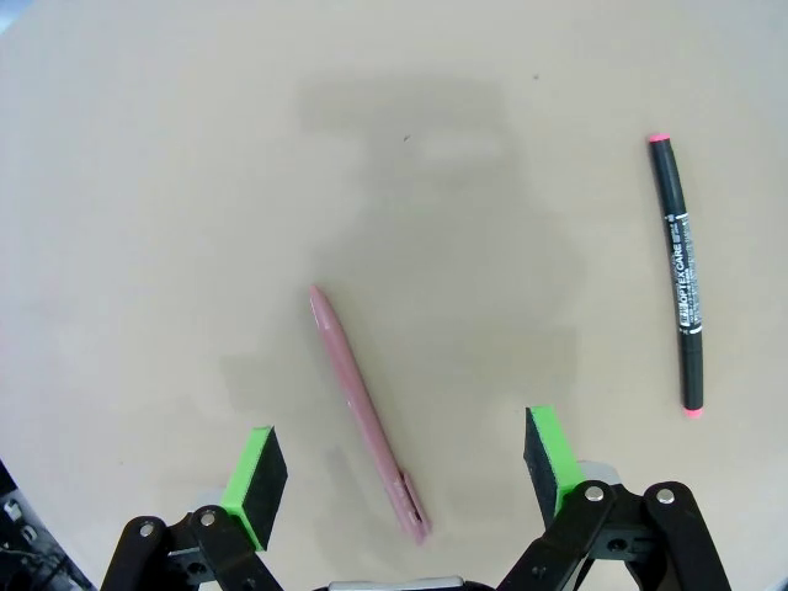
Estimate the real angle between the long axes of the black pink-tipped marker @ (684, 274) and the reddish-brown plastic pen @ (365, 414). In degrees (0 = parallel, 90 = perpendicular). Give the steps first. Ends: upper (656, 134); lower (693, 415)
Axis, lower to upper (right, down, forward): [-0.31, -0.92, -0.22]
Other ends: upper (313, 285); lower (422, 541)
Other axis, lower to upper: [-0.32, -0.92, -0.22]
Result: 1°
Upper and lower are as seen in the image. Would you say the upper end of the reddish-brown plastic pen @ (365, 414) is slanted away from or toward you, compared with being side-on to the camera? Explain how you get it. Ends: upper (313, 285); lower (422, 541)
Axis, lower to upper (right, down, forward): [-0.32, -0.92, -0.22]
Result: toward me
